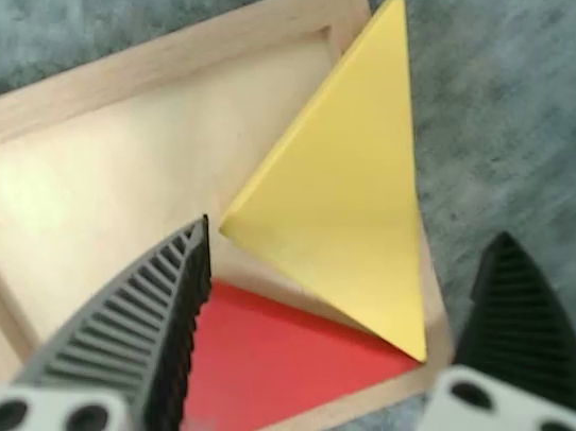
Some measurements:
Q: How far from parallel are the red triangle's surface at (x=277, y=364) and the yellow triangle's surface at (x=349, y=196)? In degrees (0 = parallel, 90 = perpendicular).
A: 2°.
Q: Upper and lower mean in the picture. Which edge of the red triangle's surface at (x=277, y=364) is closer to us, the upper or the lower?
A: The upper edge.
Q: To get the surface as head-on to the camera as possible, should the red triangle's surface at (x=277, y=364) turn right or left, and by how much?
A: Turn it left by 7°.
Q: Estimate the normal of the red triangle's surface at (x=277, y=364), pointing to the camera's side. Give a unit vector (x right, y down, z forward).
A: [0.12, 0.44, -0.89]
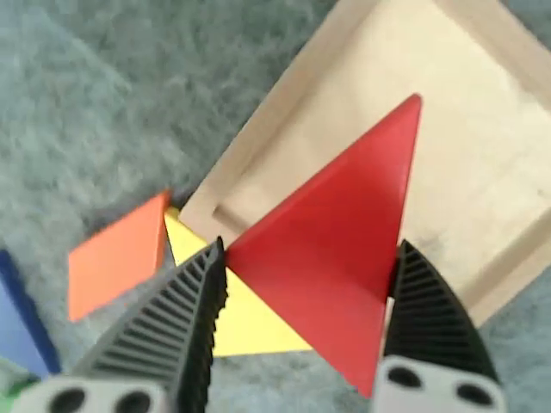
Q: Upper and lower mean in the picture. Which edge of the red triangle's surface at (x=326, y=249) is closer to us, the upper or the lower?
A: The upper edge.
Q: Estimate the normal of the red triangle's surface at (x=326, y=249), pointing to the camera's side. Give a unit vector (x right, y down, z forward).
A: [-0.10, 0.40, -0.91]
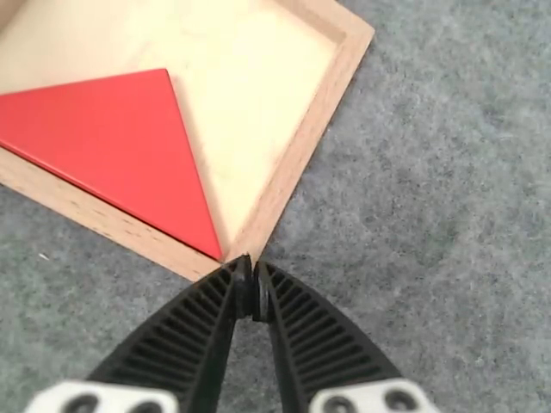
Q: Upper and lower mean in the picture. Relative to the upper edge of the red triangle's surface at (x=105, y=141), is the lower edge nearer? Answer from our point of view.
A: Yes.
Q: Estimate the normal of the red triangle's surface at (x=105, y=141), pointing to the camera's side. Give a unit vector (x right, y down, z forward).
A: [0.28, -0.15, -0.95]
